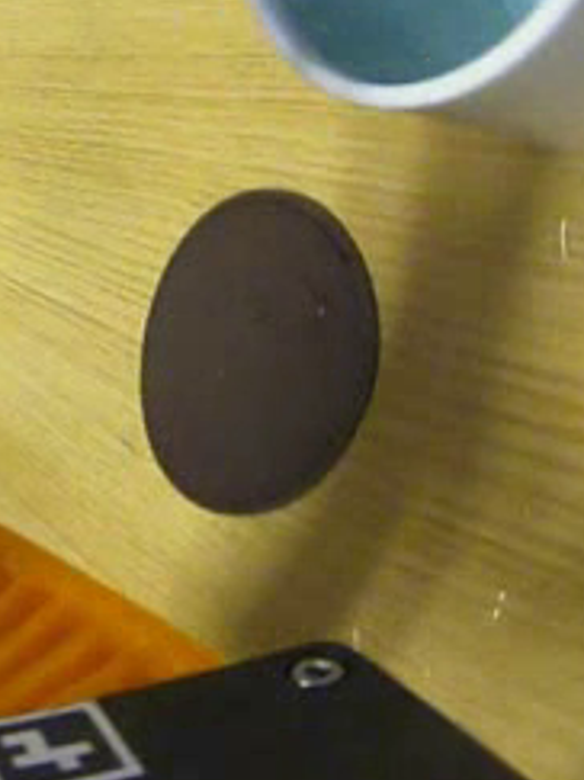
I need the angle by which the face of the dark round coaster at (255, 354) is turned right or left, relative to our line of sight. 48° left
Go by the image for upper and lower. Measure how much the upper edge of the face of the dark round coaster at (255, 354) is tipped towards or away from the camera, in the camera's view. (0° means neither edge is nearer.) 2° away from the camera
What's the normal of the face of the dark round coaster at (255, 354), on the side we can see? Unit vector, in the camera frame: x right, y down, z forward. [-0.72, 0.00, -0.70]
